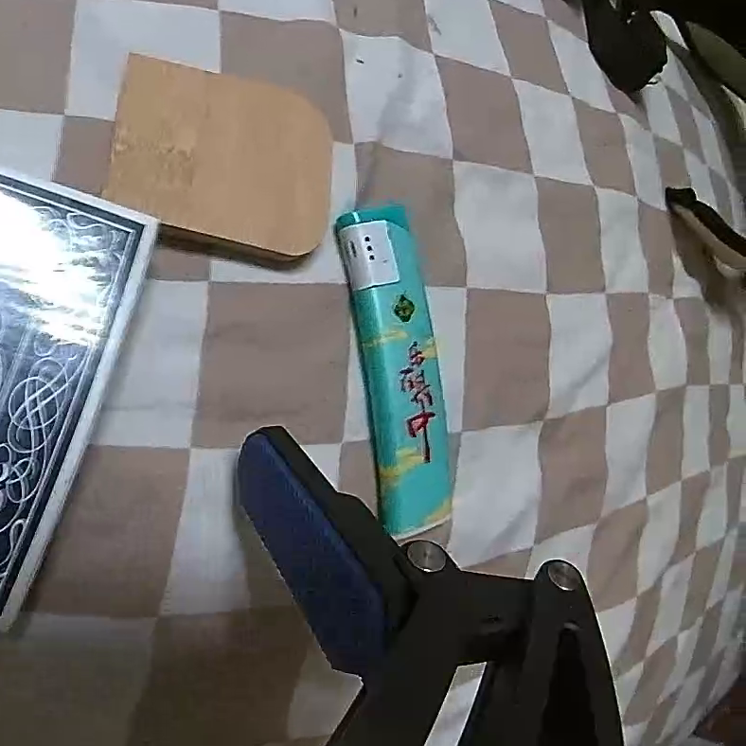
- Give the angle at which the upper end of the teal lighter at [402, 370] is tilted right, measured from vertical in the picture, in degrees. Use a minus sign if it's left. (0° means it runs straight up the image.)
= -8
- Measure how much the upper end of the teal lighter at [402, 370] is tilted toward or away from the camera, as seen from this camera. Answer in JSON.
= {"direction": "toward", "degrees": 1}
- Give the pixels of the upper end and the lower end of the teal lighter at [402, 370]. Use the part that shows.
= [367, 206] and [415, 537]
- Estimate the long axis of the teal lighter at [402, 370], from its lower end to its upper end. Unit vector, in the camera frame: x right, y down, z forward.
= [-0.18, -0.98, -0.01]
